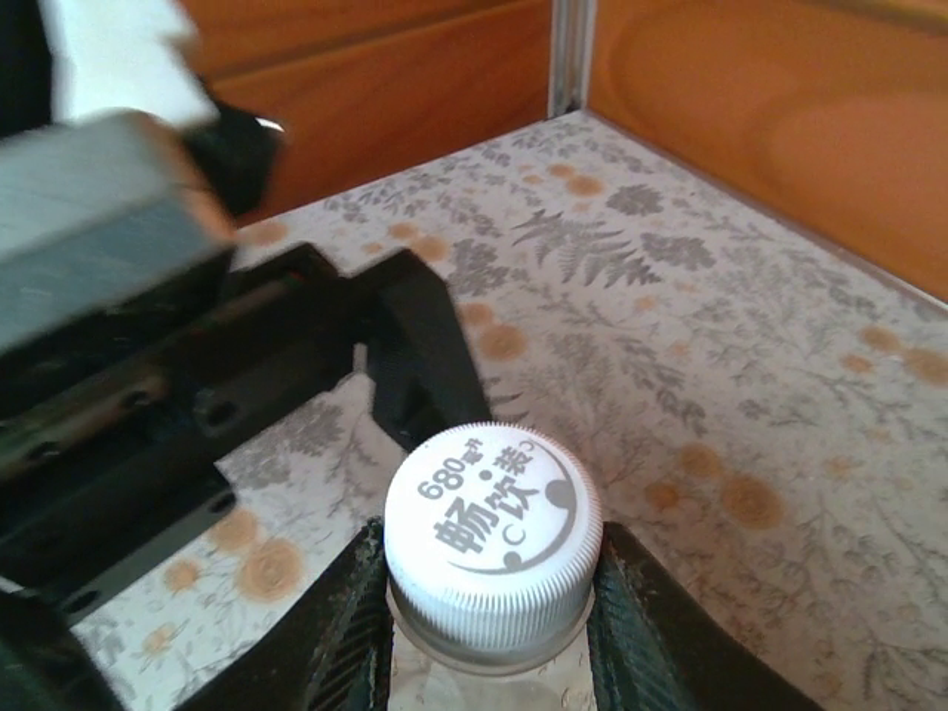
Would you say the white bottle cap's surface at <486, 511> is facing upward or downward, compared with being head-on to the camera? Up.
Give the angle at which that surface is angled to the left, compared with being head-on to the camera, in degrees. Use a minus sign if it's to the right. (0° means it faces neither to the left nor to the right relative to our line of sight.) -4
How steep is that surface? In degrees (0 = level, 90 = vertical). 6 degrees.
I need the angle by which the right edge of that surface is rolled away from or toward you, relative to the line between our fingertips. 4 degrees away.
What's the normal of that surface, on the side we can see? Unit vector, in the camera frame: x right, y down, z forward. (0.05, -0.67, -0.74)
